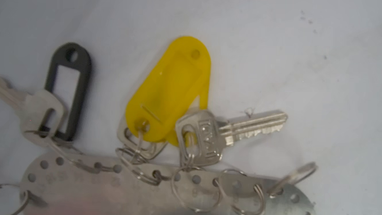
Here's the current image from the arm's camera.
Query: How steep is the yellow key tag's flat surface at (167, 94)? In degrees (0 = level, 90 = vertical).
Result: 6 deg
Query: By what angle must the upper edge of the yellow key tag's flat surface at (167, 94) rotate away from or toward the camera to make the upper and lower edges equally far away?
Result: Turn it 20 deg toward the camera
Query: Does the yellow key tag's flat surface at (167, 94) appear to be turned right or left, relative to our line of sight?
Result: Left
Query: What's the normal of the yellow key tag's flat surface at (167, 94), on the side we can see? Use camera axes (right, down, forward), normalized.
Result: x=-0.13, y=-0.29, z=-0.95
